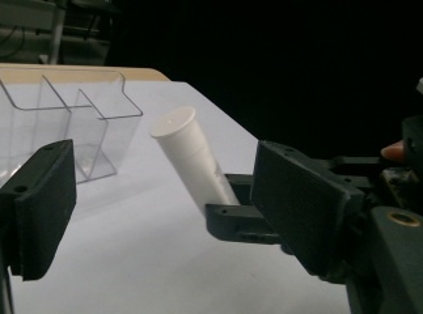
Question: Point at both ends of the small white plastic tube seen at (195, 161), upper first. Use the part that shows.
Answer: (168, 112) and (222, 212)

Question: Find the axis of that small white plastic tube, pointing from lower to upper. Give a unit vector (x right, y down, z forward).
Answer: (-0.36, -0.74, -0.57)

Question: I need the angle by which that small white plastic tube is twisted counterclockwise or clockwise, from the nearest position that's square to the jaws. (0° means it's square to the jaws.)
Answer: Counterclockwise by 30°.

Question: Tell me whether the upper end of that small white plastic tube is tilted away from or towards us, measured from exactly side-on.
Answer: Towards us.

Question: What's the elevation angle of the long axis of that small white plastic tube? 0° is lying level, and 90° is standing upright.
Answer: 41°.

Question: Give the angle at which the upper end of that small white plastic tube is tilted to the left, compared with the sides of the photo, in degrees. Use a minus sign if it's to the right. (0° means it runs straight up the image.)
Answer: 28

